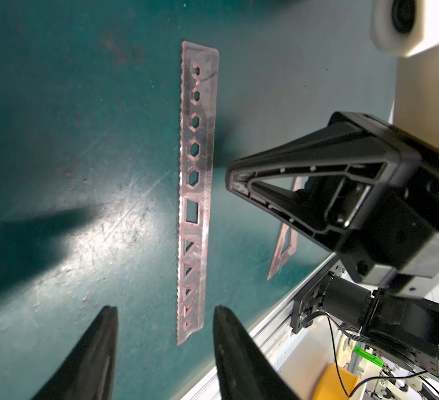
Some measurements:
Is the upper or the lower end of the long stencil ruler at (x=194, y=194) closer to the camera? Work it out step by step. Ends: upper (x=199, y=40); lower (x=189, y=345)
Axis, lower to upper (right, down, forward): x=0.07, y=-0.95, z=-0.30
Result: the upper end
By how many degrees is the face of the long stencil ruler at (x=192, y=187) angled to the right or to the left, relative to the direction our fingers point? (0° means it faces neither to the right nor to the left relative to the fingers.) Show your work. Normal (right, down, forward): x=0.76, y=0.24, z=-0.60
Fingers: x=-0.20, y=-0.47, z=0.86
Result: to the right by 38°
